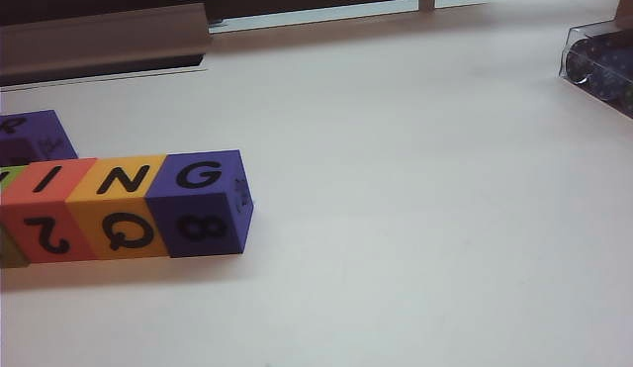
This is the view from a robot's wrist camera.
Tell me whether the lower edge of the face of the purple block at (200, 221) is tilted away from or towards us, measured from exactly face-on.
away
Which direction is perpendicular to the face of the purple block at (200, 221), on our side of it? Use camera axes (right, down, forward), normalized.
x=-0.03, y=0.55, z=-0.83
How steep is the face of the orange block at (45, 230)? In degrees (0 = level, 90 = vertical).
89°
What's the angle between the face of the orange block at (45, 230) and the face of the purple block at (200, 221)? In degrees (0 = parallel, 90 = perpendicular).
0°
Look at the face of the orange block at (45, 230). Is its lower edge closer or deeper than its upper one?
deeper
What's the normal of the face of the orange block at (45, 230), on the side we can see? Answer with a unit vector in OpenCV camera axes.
x=-0.04, y=0.55, z=-0.83
